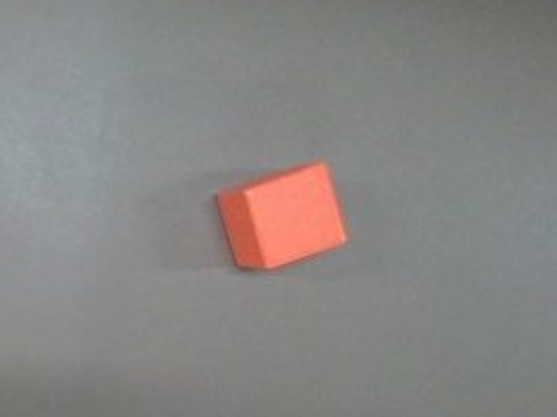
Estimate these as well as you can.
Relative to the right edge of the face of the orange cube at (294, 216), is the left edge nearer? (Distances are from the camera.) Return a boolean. True
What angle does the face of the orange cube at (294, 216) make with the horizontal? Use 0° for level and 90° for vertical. 2 deg
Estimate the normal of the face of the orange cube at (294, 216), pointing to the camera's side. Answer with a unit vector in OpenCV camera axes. [0.38, -0.06, -0.92]
